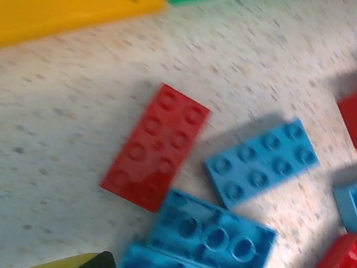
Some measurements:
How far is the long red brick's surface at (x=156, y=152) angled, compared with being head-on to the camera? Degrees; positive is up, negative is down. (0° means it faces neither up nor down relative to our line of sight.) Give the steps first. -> Normal (right, down, forward): (0.02, -0.18, -0.98)
Result: 7
